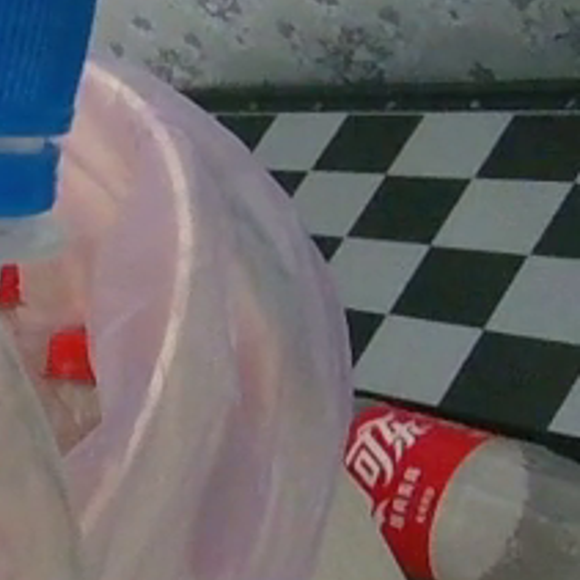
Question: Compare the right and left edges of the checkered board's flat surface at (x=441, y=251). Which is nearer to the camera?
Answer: Right

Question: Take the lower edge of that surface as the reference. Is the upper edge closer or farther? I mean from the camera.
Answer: Farther

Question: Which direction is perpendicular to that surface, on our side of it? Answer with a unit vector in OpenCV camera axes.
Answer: x=-0.35, y=-0.61, z=-0.71

